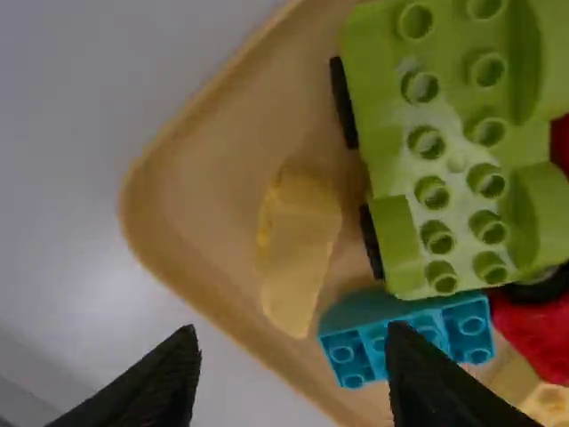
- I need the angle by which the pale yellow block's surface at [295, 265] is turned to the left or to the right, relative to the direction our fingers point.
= 4 degrees to the left.
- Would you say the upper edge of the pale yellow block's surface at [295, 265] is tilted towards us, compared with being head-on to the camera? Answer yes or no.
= Yes.
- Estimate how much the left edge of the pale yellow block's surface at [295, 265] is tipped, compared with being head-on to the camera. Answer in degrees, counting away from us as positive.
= 4
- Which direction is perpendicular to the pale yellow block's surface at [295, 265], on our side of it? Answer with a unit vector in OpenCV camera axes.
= x=-0.09, y=0.39, z=-0.92
